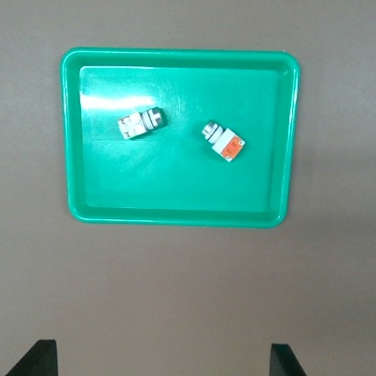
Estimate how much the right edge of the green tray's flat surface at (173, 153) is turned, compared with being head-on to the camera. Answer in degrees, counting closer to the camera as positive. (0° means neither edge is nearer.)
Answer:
3
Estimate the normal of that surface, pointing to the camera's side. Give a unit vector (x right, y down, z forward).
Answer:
(-0.01, 0.17, -0.99)
